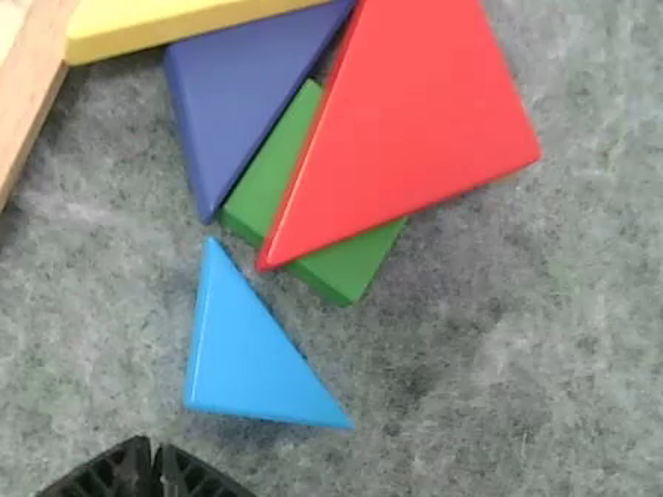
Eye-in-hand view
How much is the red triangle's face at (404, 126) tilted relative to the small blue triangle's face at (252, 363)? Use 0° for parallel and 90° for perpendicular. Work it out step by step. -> Normal (right, down, forward): [0.40, -0.22, -0.89]
Other normal: [0.28, -0.12, -0.95]
Result: 10°.
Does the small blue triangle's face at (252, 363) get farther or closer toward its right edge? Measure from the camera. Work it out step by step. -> Normal (right, down, forward): [0.28, -0.12, -0.95]
Result: Farther.
